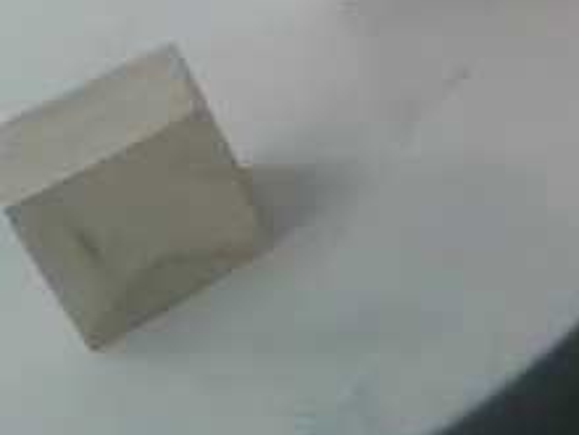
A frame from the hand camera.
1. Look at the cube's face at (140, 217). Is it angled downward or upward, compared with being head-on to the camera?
Down
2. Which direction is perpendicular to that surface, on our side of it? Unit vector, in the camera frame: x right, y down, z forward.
(0.29, 0.30, -0.91)
